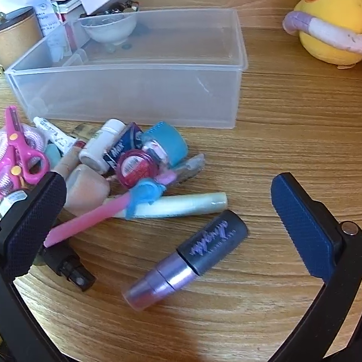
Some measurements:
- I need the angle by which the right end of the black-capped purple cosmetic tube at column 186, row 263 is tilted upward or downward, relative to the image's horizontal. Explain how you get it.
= Ends: right column 240, row 218; left column 128, row 303
Result: 37 degrees up
